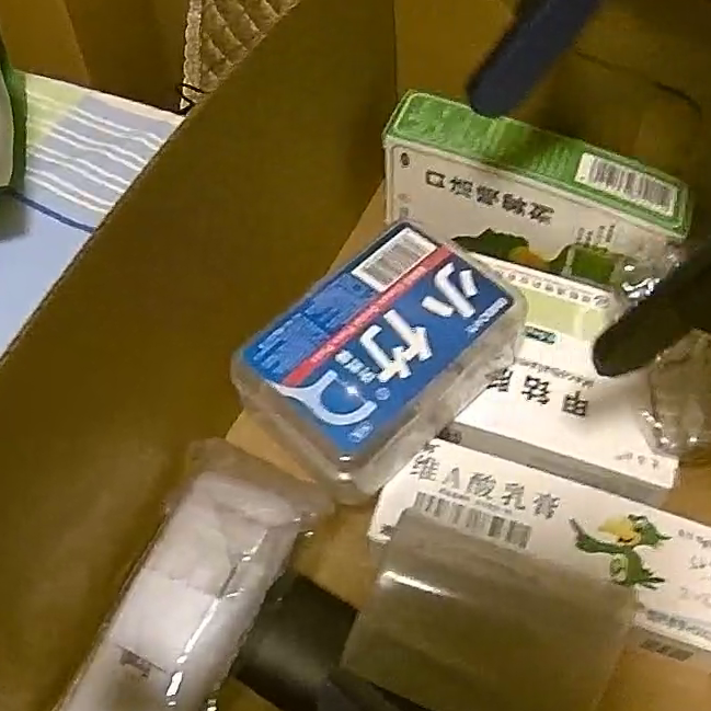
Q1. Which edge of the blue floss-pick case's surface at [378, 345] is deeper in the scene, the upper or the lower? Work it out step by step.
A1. Normal (right, down, forward): (-0.03, -0.53, -0.85)
Result: The upper edge

